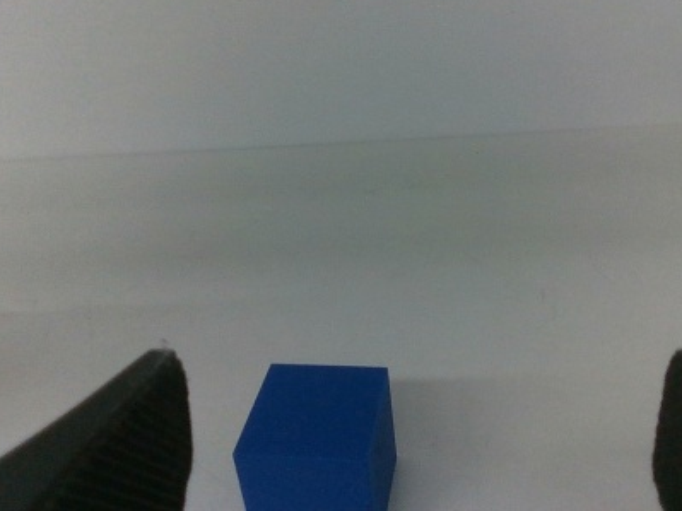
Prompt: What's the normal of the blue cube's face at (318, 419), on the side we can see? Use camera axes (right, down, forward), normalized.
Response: x=-0.11, y=-0.84, z=-0.53

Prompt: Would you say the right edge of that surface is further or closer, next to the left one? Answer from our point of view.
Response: Closer.

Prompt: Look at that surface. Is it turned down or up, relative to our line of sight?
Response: Up.

